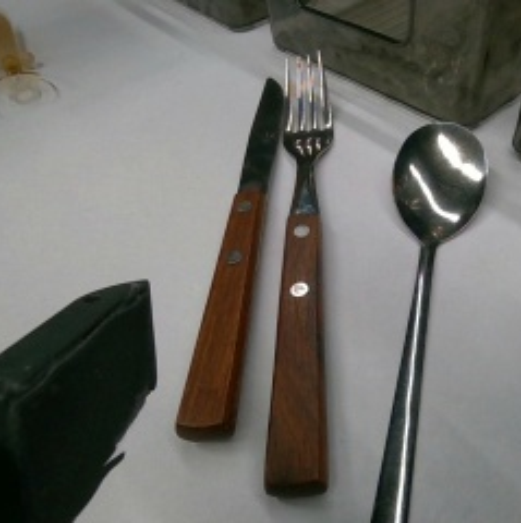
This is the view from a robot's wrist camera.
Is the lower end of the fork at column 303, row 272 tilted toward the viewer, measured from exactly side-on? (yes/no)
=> yes
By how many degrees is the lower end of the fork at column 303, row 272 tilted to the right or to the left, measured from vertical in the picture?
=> 2 degrees to the left
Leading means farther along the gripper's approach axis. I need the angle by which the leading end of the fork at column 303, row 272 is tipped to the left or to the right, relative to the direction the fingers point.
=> 1 degree to the left
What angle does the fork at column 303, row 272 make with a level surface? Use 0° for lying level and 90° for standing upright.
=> 3 degrees
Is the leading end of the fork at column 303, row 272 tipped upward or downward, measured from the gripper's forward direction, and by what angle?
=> 29 degrees upward
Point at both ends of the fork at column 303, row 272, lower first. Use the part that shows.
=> column 297, row 495 and column 309, row 52
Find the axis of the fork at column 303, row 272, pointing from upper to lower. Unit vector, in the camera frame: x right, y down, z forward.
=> x=-0.08, y=0.73, z=-0.68
